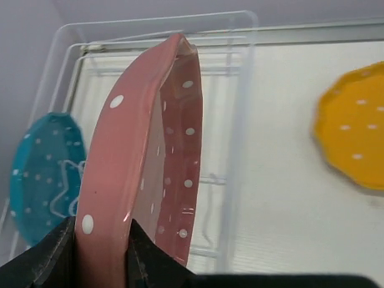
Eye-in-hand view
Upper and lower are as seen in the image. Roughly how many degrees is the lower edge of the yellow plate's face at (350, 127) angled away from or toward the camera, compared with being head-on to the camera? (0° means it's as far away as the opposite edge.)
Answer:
Toward the camera by 30°
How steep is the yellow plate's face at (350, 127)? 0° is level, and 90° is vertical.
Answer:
2°
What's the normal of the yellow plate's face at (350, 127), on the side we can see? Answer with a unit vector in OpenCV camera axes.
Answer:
x=-0.05, y=-0.44, z=-0.89
